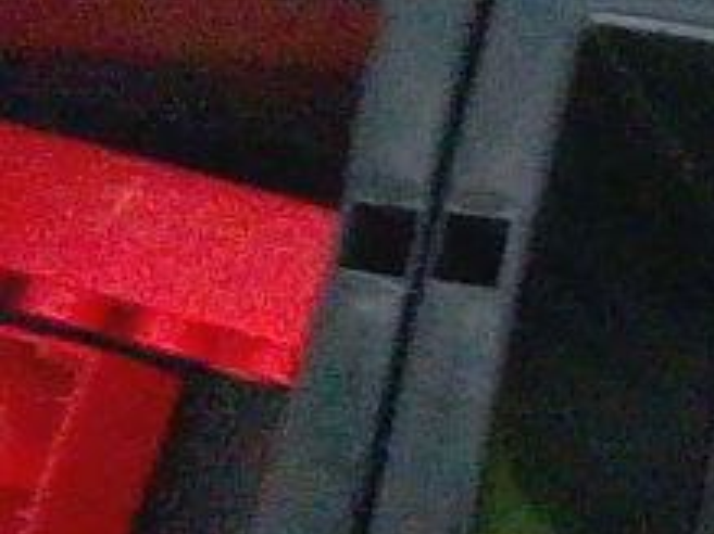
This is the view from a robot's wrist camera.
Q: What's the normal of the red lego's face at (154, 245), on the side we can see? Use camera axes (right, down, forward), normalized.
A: (-0.44, -0.24, -0.86)
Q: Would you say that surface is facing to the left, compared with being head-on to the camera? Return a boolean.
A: true
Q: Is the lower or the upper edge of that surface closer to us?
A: lower
